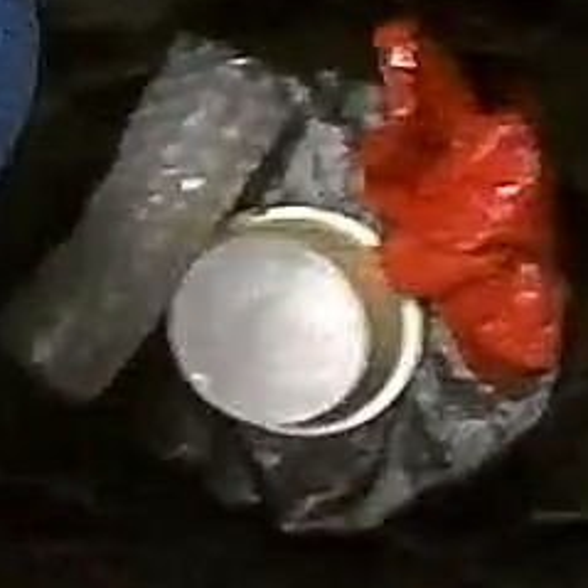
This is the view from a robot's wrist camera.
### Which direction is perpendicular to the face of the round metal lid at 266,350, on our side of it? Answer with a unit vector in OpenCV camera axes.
[-0.02, 0.32, -0.95]

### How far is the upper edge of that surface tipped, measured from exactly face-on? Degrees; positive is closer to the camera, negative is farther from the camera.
21

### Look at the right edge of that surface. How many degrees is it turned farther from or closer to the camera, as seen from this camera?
Closer by 2 degrees

